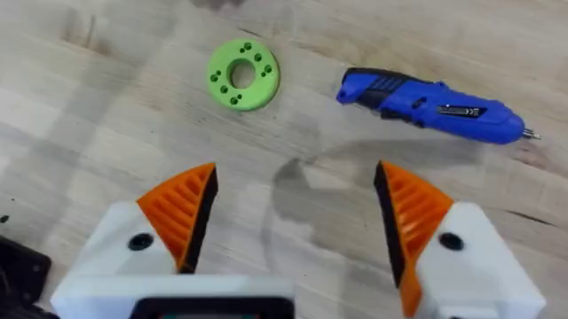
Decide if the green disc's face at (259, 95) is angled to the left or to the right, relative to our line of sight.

Left.

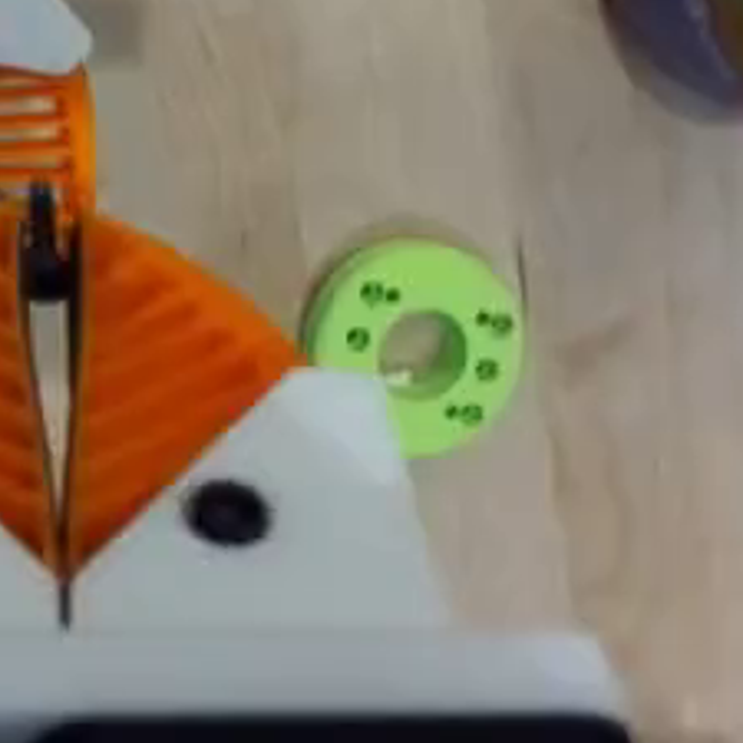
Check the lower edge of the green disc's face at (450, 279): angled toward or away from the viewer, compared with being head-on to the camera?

Away.

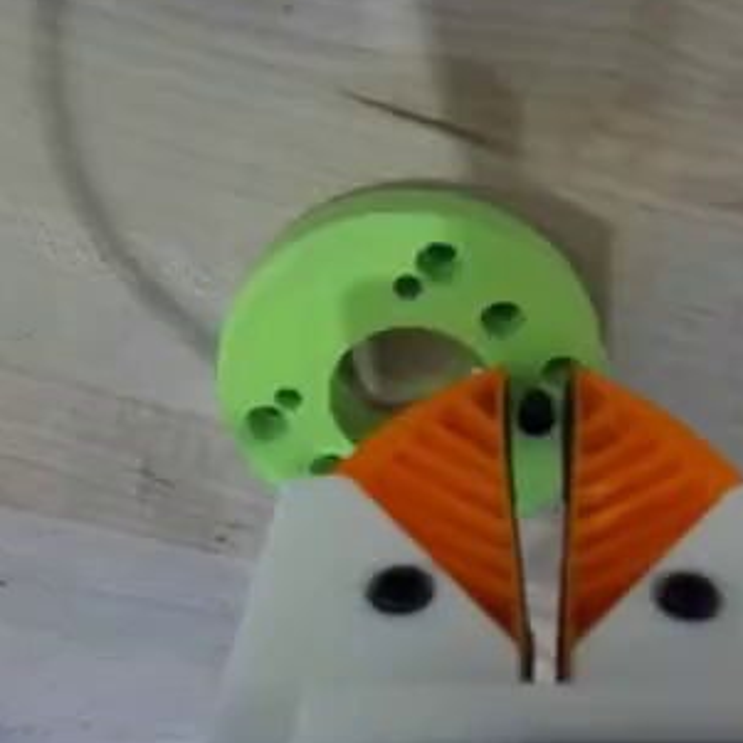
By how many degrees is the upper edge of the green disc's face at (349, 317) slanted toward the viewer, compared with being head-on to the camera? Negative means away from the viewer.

27

